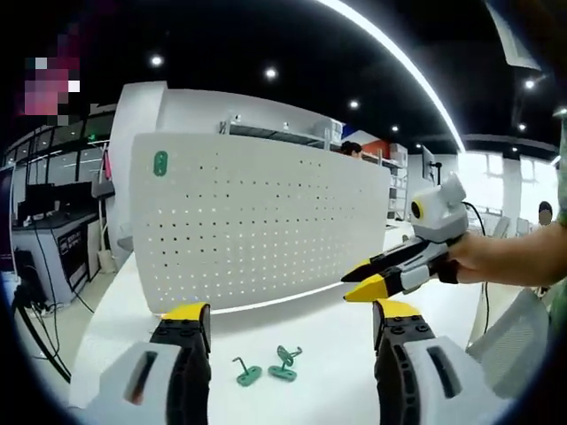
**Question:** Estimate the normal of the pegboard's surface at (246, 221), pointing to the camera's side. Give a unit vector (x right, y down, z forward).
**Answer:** [0.45, 0.14, -0.88]

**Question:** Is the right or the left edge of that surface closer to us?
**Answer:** left

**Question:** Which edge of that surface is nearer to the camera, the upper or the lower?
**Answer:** upper

